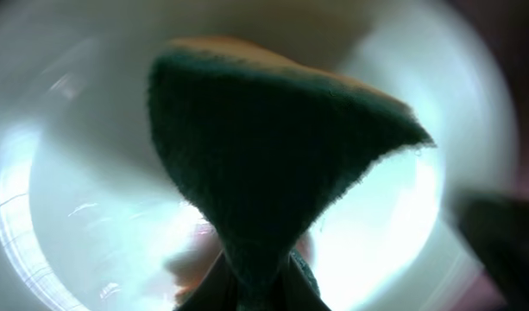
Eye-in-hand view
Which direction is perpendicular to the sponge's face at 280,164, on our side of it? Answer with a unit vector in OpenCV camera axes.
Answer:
[0.00, 0.15, -0.99]
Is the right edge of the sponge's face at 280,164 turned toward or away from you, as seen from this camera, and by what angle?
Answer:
3 degrees away from me
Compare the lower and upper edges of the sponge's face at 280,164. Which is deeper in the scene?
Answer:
the lower edge
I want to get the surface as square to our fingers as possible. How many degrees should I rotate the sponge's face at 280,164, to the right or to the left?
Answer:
turn it 2 degrees to the right
